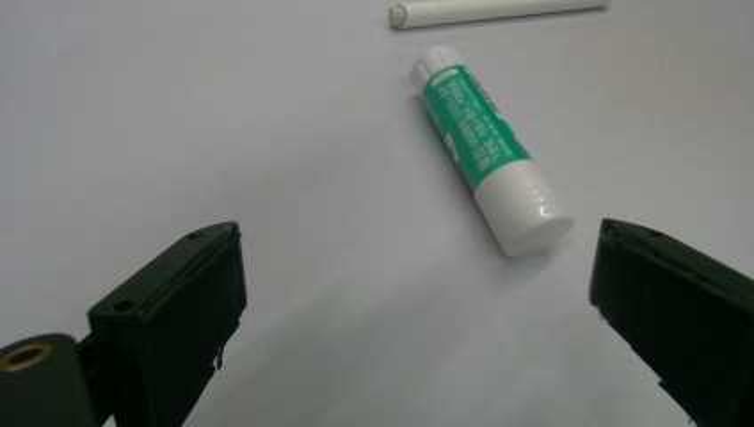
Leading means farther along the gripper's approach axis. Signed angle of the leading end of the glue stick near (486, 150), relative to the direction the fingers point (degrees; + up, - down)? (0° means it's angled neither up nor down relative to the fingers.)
42
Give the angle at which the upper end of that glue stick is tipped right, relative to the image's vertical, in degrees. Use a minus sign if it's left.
-31
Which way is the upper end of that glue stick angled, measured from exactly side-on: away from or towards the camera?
Away from the camera
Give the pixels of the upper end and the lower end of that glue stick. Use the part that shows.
(427, 52) and (545, 248)
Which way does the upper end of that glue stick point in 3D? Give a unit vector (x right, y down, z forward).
x=-0.30, y=-0.82, z=0.49
